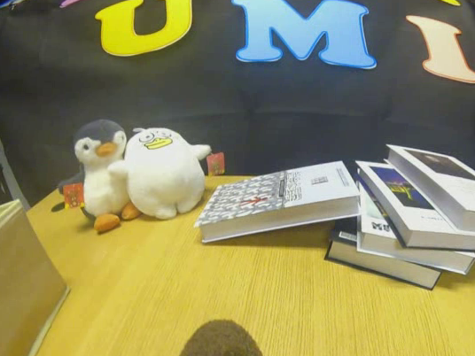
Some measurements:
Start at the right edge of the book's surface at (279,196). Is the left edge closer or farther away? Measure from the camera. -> Farther away
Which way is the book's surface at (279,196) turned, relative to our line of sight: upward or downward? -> Up
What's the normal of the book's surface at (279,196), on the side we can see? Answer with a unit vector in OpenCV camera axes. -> x=-0.34, y=-0.89, z=-0.29
